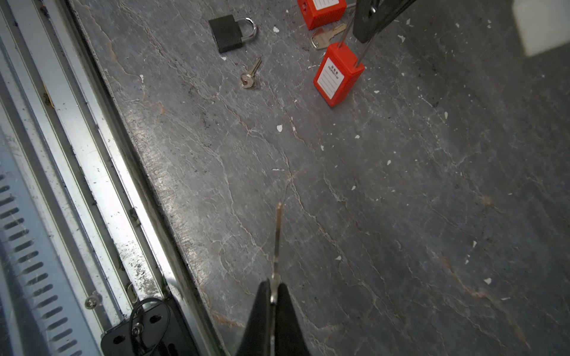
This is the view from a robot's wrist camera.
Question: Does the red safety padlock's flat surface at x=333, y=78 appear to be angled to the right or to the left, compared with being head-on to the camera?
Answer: to the left

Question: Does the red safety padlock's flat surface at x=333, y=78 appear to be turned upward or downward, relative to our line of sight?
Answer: downward

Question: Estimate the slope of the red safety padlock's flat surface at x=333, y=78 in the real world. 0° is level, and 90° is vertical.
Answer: 81°

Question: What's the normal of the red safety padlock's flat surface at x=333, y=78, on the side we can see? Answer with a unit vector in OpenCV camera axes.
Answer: (-0.78, 0.52, -0.36)

